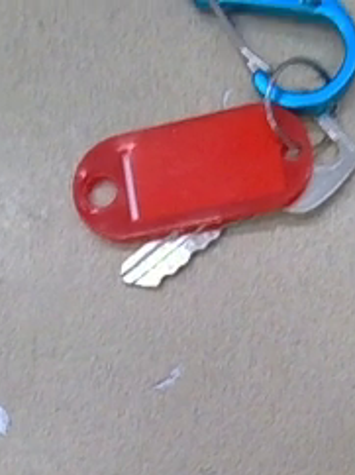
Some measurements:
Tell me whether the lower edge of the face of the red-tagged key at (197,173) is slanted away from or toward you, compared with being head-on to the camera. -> toward
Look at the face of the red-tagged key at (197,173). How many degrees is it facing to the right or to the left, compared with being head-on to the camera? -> 8 deg left
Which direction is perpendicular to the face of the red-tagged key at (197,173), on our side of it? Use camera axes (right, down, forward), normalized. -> (-0.16, -0.24, -0.96)
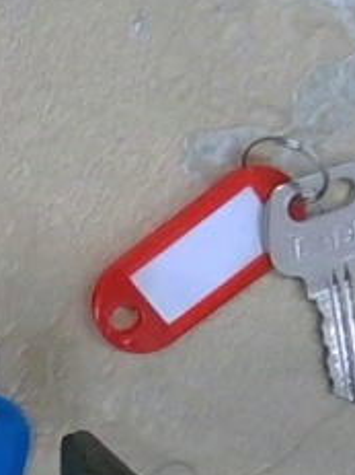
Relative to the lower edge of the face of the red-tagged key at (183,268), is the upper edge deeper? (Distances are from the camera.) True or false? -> false
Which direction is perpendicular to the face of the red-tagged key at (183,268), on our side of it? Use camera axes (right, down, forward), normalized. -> (0.30, 0.21, -0.93)
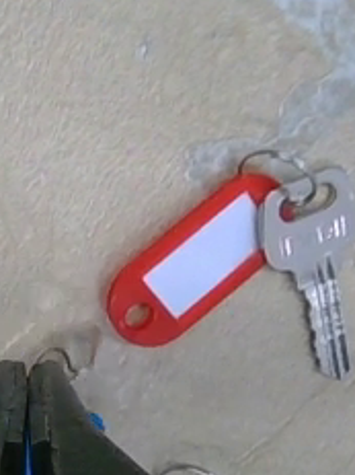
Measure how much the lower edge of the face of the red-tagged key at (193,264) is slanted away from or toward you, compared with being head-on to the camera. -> 18 deg away
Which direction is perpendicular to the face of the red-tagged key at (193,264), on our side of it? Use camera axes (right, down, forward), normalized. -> (0.37, 0.25, -0.89)
